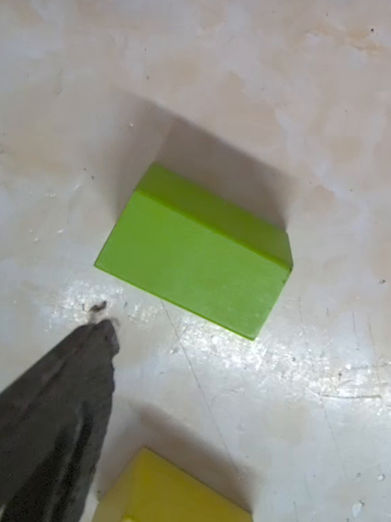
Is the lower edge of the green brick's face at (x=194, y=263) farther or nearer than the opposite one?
Farther.
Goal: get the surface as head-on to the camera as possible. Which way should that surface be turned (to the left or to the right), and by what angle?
Turn it 4 degrees right.
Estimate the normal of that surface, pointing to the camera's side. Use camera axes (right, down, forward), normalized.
(-0.06, 0.44, -0.90)
